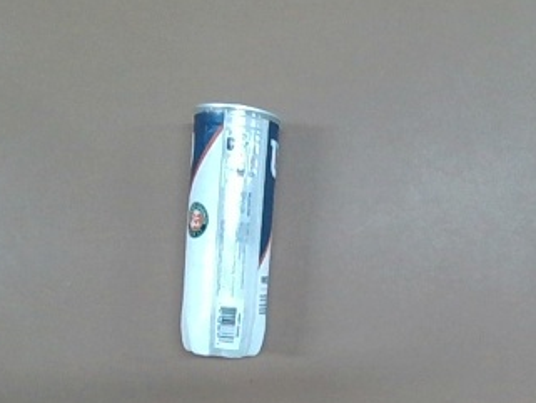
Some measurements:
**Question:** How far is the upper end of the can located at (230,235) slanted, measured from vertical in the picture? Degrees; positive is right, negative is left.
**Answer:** 5

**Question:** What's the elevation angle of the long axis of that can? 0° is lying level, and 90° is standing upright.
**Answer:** 0°

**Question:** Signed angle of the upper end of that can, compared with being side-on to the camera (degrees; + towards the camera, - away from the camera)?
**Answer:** -1

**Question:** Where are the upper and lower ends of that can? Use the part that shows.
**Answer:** (241,105) and (220,356)

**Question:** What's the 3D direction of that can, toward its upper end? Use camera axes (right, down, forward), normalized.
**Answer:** x=0.11, y=-0.99, z=0.08

